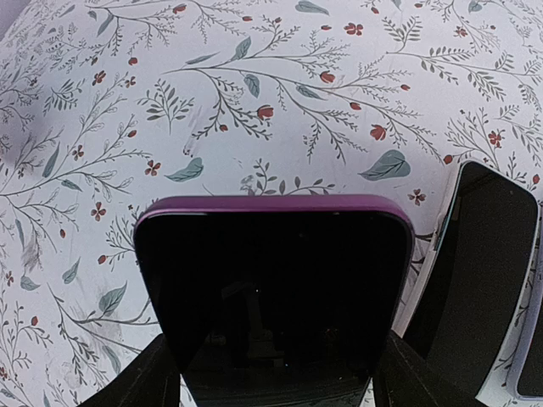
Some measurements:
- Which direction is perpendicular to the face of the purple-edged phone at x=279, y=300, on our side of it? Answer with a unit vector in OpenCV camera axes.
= x=0.00, y=0.37, z=-0.93
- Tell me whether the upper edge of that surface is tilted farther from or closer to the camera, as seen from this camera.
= Closer.
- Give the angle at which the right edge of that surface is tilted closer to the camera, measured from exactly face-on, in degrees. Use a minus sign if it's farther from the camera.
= -2
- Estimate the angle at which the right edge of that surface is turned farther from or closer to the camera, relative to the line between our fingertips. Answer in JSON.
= {"direction": "none", "degrees": 0}
